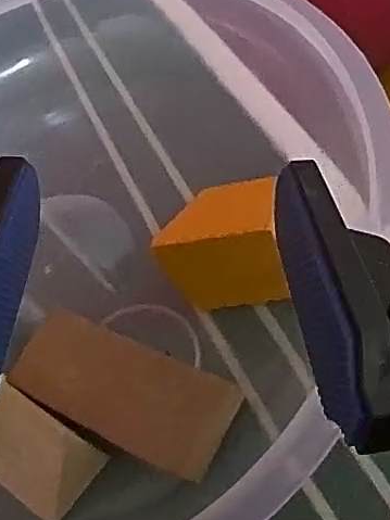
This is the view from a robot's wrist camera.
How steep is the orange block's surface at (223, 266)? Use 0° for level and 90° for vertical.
85 deg
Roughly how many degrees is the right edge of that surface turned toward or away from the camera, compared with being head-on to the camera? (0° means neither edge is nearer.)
toward by 6 deg
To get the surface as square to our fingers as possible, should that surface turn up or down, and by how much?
turn it up by 22 deg
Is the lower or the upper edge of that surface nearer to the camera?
upper
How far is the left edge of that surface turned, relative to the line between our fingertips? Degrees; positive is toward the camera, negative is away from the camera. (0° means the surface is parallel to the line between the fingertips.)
-7
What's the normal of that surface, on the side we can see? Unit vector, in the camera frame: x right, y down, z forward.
[-0.08, 0.85, -0.52]
